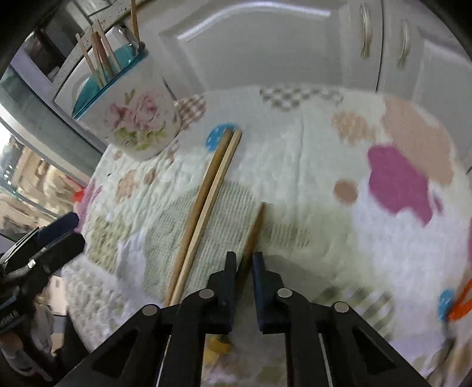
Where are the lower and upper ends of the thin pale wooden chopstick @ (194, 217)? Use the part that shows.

(166, 306) and (229, 129)

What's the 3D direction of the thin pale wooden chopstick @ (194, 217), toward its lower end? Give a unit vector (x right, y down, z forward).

x=-0.29, y=0.89, z=-0.34

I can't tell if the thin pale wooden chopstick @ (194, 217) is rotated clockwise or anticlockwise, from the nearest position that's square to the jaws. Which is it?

clockwise

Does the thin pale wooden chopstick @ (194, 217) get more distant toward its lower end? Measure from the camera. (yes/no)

no

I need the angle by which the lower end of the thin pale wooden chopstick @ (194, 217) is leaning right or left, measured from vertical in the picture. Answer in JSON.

{"direction": "left", "degrees": 20}

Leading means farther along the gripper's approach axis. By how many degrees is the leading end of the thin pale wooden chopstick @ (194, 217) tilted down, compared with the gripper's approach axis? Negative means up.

-59

